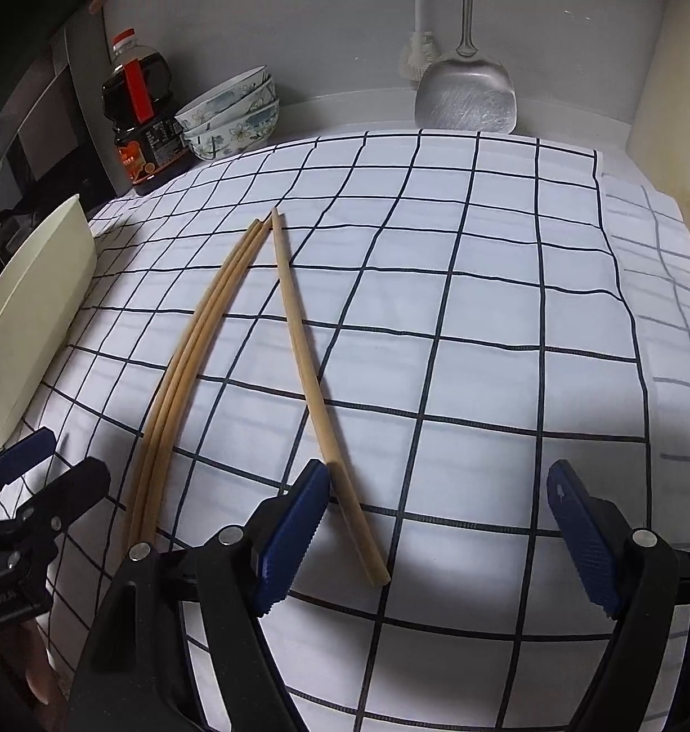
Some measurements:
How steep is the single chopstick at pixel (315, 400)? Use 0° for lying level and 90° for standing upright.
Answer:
0°.
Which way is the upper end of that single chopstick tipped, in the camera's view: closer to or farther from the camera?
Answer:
Farther from the camera.
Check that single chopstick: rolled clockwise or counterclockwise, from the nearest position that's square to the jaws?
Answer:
Counterclockwise.
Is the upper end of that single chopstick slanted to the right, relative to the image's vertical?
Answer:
No.
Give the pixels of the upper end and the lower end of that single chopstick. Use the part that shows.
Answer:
(274, 208) and (383, 585)
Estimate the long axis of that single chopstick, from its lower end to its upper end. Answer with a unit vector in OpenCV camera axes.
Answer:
x=-0.27, y=-0.76, z=0.59
